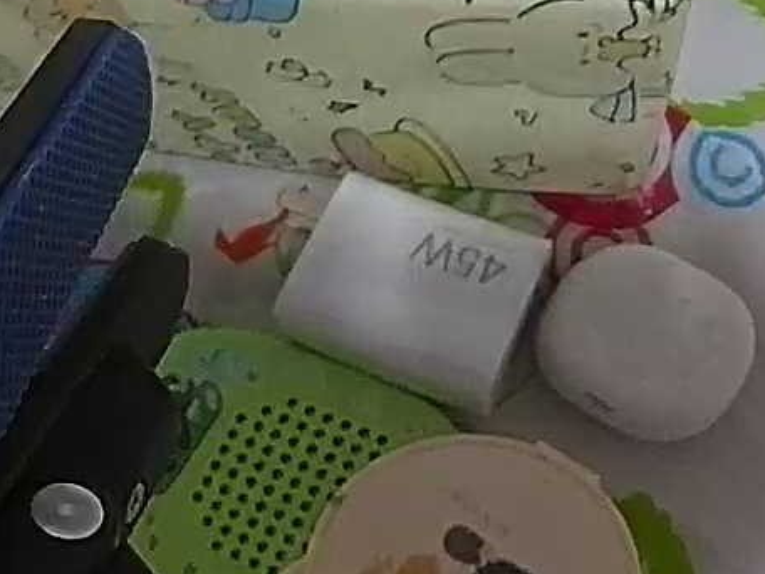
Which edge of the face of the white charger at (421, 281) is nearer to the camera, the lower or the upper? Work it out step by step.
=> Normal (right, down, forward): x=-0.09, y=-0.36, z=-0.93
Result: The lower edge.
